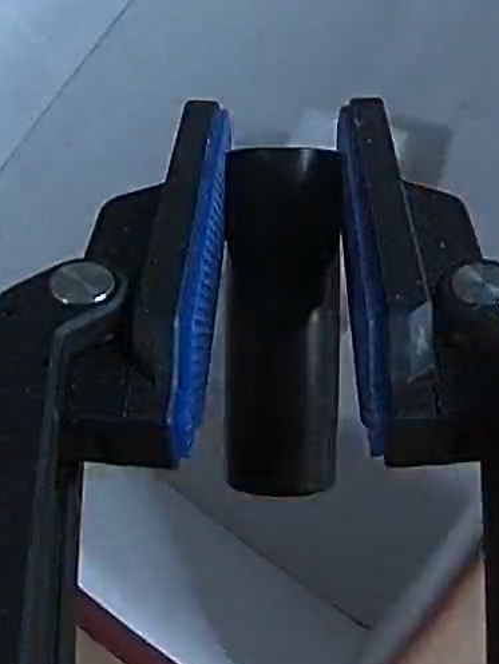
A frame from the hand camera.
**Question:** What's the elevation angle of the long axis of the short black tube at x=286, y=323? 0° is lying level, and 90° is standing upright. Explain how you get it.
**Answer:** Ends: upper x=292, y=147; lower x=280, y=497
Axis, lower to upper (right, down, forward): (0.03, -0.96, -0.27)
Up: (-0.24, -0.10, -0.97)
Result: 21 deg

